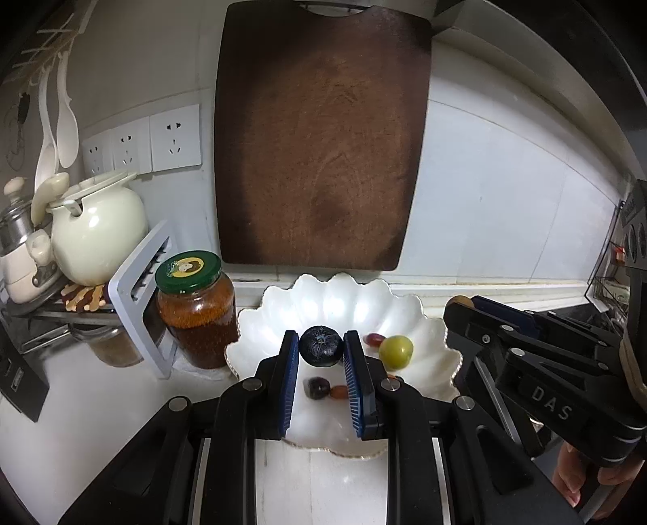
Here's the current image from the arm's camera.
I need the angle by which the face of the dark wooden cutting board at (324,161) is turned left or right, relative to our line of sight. 3° right.
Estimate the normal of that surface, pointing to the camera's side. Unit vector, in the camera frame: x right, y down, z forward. x=0.05, y=0.50, z=-0.87
